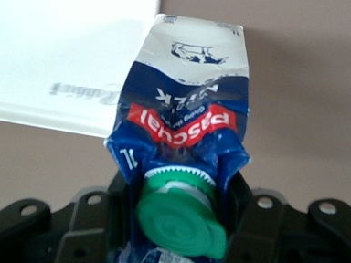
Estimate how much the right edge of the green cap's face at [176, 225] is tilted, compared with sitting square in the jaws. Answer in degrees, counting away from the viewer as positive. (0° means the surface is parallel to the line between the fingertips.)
-12
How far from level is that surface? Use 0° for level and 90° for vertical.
7 deg
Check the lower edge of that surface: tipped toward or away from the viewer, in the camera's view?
Away from the viewer
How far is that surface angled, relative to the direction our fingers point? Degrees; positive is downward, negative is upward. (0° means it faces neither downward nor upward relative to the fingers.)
9
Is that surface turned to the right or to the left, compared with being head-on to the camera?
To the left
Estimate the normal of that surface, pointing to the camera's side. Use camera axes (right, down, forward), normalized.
[-0.27, 0.48, -0.83]
